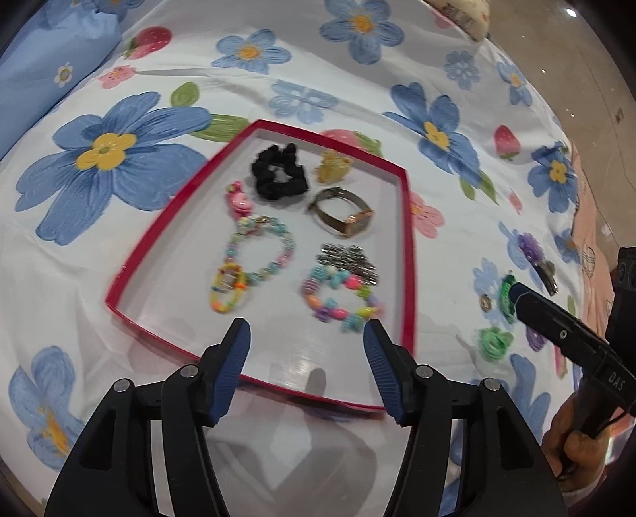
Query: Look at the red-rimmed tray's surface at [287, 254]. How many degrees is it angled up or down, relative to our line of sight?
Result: up by 33°
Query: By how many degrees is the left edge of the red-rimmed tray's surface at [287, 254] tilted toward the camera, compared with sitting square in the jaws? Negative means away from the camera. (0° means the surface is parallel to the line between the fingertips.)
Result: 14
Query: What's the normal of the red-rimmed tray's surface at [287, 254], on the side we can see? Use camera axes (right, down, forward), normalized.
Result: (0.30, -0.53, -0.80)
